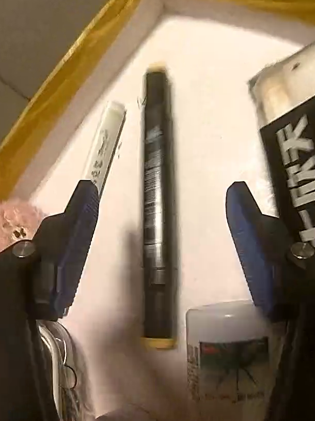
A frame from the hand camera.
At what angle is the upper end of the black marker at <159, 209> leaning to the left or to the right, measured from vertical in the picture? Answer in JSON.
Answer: {"direction": "left", "degrees": 1}
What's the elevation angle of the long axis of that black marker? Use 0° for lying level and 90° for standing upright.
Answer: 0°.
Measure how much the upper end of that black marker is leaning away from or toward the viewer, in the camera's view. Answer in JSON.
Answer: {"direction": "away", "degrees": 15}
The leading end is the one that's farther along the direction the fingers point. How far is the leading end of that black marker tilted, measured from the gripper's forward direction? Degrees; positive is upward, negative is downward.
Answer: 44
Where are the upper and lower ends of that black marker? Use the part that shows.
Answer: <157, 68> and <161, 348>
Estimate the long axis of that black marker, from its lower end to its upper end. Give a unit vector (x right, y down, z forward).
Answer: (-0.01, -0.98, 0.20)
